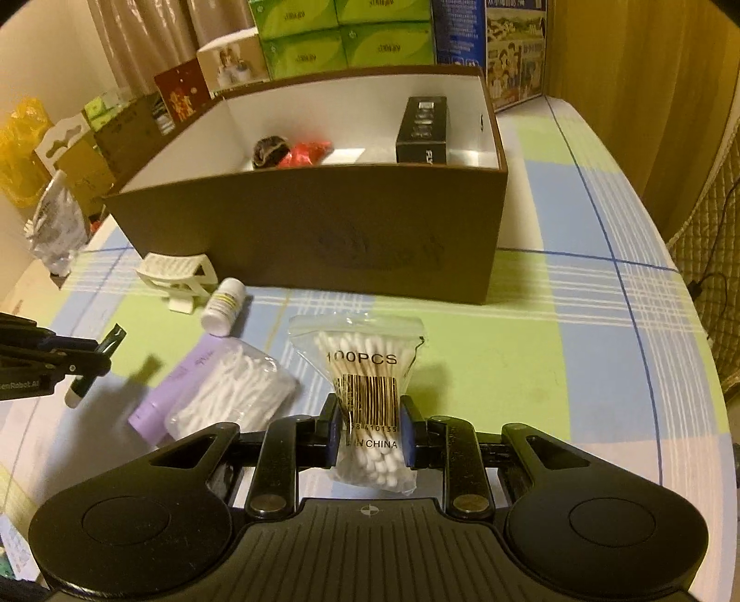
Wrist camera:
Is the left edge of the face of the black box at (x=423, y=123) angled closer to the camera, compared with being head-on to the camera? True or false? false
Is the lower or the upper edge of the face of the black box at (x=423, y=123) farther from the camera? upper
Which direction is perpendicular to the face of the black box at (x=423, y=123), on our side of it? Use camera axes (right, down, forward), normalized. (-0.18, -0.60, -0.78)
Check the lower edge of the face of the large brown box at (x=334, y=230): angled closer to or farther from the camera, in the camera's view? farther
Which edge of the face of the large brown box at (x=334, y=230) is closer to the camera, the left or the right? right
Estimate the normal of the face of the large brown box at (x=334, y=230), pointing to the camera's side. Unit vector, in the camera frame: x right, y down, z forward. (-0.21, 0.79, -0.57)
